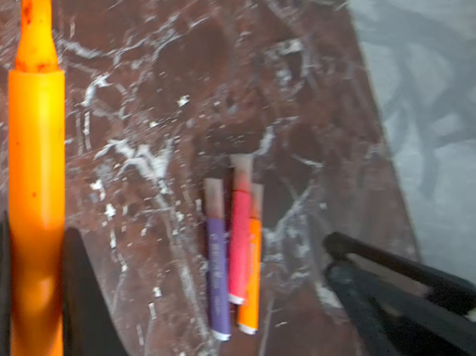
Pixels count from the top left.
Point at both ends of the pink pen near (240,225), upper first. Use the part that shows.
(244,154) and (236,304)

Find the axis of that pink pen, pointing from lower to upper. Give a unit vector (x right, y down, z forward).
(0.13, -0.97, 0.20)

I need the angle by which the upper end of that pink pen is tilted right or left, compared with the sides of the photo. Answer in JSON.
{"direction": "right", "degrees": 3}

